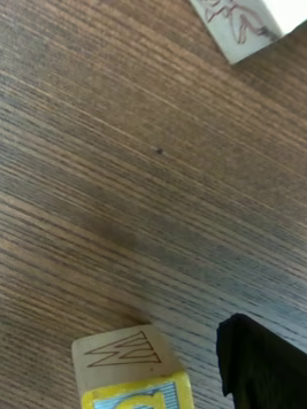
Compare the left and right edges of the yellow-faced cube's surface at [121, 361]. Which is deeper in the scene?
The left edge

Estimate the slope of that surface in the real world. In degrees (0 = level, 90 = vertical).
88°

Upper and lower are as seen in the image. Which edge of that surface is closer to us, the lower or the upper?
The lower edge

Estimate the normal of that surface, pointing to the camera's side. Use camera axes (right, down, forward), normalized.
x=-0.17, y=-0.97, z=-0.16

